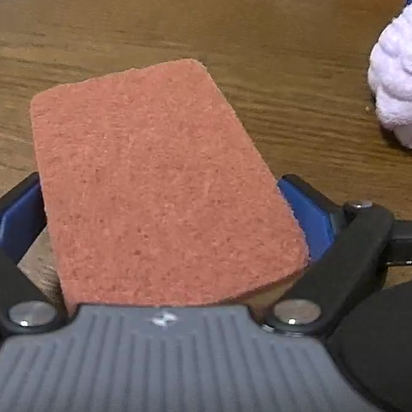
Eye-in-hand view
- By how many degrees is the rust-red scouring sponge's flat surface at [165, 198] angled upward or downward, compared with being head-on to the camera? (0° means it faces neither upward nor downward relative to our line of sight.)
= up by 35 degrees
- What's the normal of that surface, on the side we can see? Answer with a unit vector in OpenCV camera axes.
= [0.05, -0.56, -0.82]
